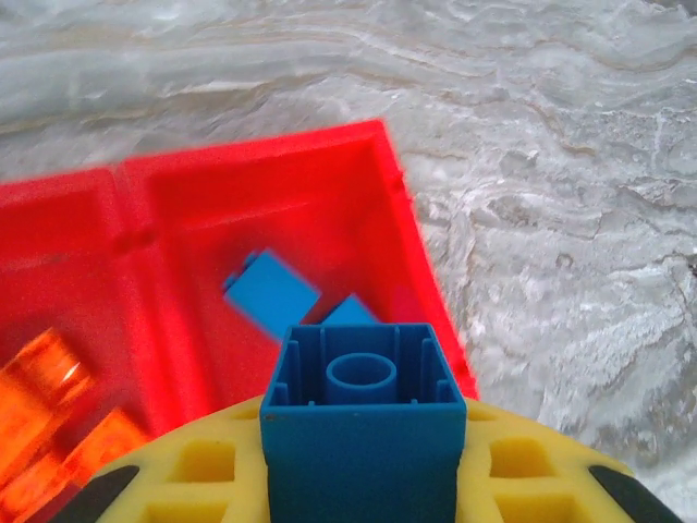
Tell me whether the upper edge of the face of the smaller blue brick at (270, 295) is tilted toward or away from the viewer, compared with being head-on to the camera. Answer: away from the viewer
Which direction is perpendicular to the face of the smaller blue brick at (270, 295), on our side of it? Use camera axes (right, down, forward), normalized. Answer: [0.24, -0.23, -0.94]
